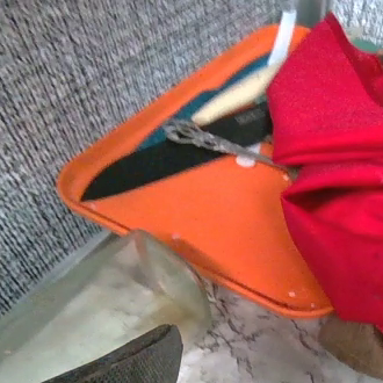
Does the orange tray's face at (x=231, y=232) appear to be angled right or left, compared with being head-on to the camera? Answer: Left.
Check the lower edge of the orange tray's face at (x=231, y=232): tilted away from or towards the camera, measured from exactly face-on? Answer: Towards the camera.
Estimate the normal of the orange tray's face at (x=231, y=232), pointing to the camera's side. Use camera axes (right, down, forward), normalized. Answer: x=-0.18, y=-0.72, z=-0.67
